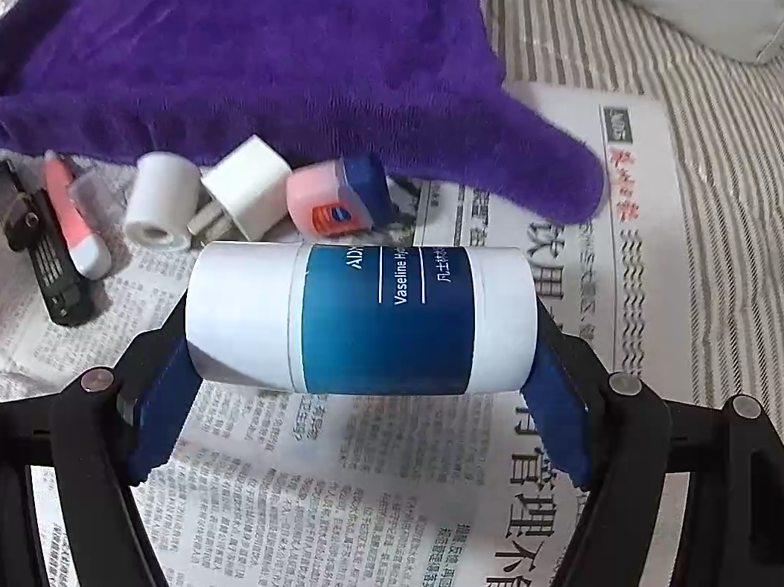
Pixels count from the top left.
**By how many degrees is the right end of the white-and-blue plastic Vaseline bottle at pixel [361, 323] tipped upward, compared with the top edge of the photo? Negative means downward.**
0

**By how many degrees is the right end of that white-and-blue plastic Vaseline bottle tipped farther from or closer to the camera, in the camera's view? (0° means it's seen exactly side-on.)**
Farther by 1 degree

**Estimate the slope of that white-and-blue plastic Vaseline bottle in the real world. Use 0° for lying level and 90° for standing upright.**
4 degrees

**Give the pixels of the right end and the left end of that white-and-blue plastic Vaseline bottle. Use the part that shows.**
[538, 316] and [185, 315]

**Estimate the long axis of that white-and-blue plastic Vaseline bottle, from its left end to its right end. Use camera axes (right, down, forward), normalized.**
[1.00, -0.01, 0.08]

